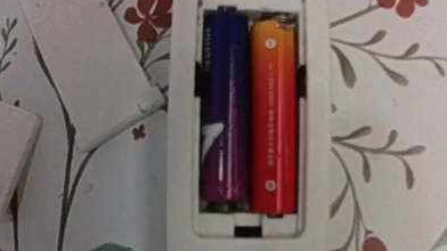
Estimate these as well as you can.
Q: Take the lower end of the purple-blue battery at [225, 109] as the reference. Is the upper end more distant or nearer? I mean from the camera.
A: more distant
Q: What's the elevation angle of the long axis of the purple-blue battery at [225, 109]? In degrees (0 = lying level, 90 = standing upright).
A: 0°
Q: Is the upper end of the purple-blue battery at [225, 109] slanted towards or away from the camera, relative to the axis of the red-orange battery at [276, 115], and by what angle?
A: 0°
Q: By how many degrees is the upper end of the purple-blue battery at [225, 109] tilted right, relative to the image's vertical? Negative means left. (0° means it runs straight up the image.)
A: 0
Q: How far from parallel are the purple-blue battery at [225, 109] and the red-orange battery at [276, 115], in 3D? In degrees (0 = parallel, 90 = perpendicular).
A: 1°
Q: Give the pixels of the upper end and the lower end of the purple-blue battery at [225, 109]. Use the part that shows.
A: [225, 8] and [226, 209]
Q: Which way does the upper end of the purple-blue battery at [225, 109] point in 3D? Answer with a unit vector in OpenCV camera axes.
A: [-0.01, -0.99, 0.14]
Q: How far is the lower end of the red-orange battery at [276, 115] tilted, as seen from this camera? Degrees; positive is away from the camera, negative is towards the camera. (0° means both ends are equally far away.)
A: -9
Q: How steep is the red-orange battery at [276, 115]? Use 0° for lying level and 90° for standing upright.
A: 1°
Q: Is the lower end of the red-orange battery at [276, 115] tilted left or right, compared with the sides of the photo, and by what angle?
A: 0°
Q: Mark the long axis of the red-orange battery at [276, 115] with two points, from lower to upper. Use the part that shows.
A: [275, 213] and [274, 17]
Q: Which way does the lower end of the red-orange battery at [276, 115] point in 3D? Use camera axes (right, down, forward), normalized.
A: [0.00, 0.99, -0.13]
